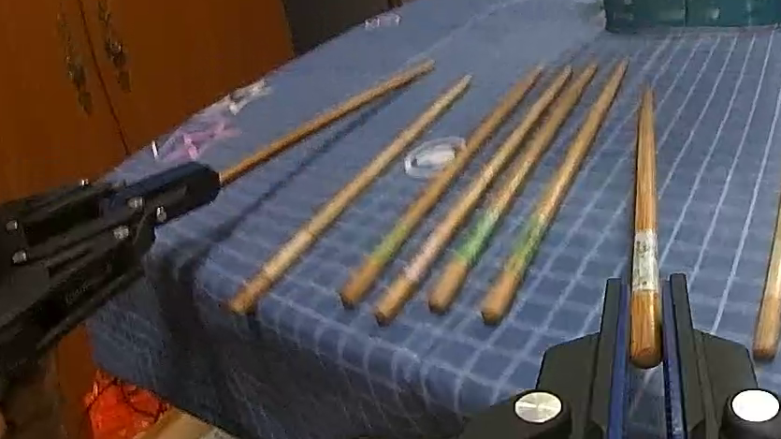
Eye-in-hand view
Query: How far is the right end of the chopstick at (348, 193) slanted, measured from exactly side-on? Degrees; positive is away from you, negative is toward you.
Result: 45
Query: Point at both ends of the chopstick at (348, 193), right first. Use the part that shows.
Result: (471, 78) and (234, 314)
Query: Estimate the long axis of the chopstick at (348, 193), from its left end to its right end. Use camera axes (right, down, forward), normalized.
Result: [0.50, -0.56, 0.66]
